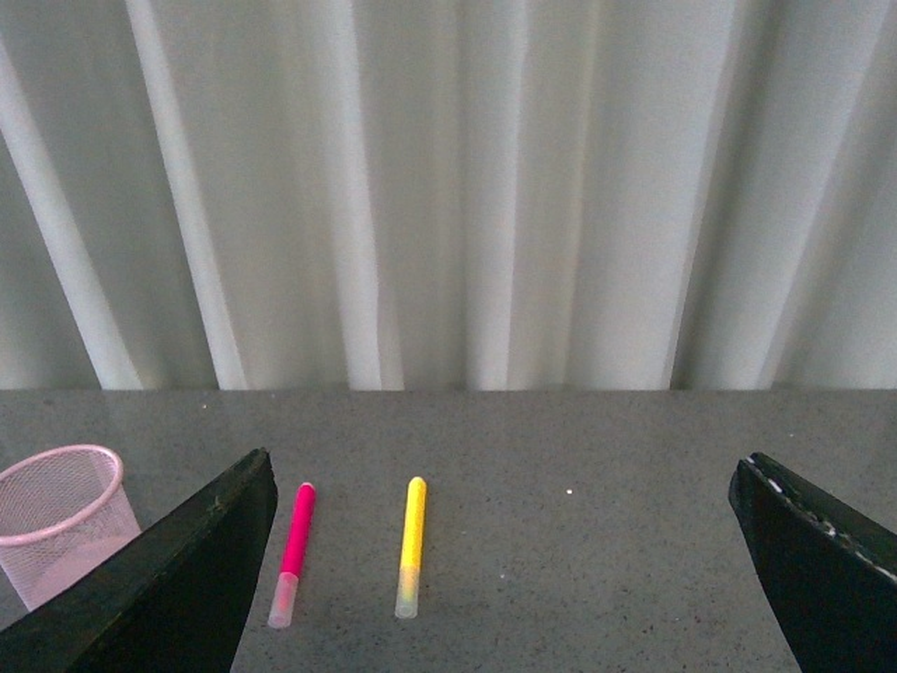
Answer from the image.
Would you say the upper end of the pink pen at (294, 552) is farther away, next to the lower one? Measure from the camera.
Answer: yes
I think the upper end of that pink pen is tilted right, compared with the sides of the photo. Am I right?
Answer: yes
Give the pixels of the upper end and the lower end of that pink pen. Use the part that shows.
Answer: (310, 483) and (277, 628)
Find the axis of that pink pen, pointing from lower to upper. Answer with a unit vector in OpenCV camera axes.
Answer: (-0.04, -0.52, 0.85)
